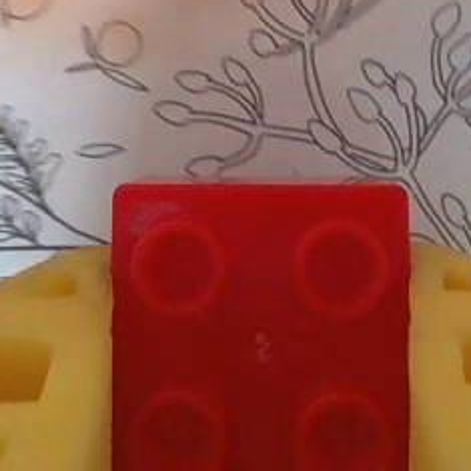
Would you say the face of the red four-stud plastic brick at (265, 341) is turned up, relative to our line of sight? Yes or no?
no
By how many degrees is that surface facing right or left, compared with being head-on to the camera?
0°
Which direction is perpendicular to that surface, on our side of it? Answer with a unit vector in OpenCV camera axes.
[-0.04, 0.10, -0.99]
